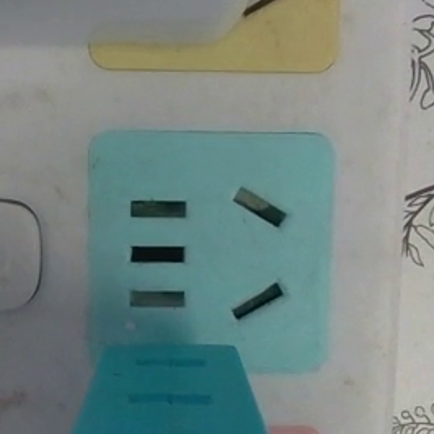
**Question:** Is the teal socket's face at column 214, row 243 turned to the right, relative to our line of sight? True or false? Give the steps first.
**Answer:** Normal (right, down, forward): [0.15, 0.03, -0.99]
Result: True.

